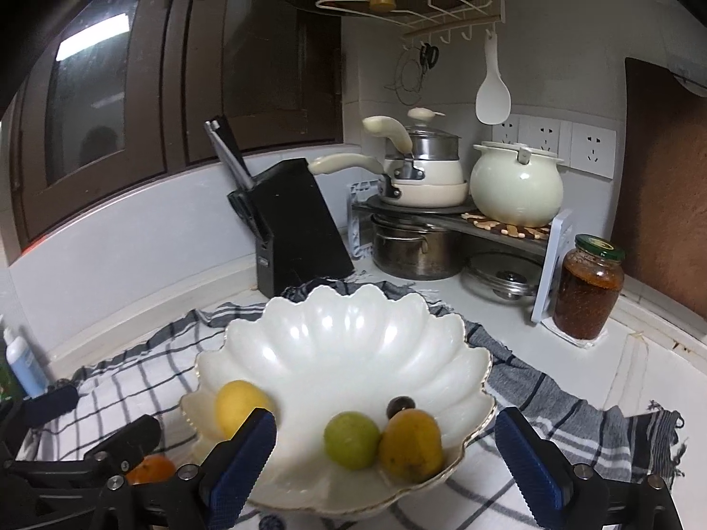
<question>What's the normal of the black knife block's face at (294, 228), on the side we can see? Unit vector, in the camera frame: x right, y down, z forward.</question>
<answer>(0.59, 0.26, -0.77)</answer>
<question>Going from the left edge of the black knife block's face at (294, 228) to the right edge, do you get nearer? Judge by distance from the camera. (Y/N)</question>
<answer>N</answer>
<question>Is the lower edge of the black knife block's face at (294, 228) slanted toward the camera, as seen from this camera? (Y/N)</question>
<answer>N</answer>
